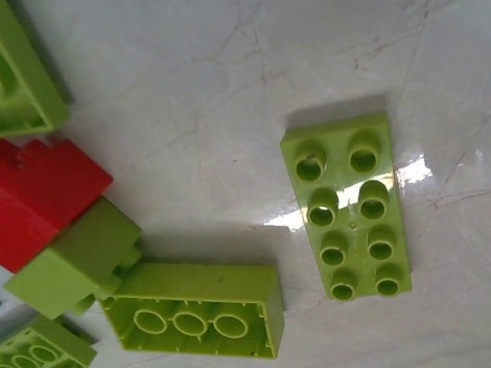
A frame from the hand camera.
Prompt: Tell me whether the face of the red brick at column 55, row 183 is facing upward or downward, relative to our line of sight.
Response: upward

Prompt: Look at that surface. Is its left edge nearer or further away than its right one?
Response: nearer

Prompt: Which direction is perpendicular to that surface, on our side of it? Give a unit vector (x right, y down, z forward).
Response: [0.67, -0.47, -0.57]

